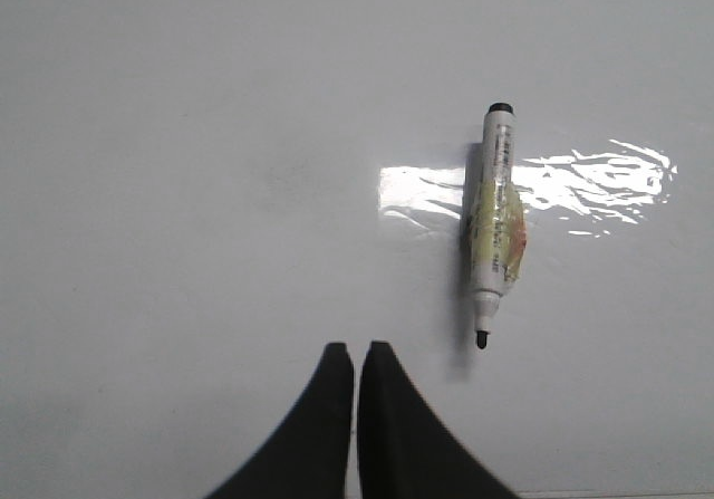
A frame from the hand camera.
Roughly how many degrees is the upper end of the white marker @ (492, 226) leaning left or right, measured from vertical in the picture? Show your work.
Ends: upper (500, 103); lower (484, 348)
Result: 4° right
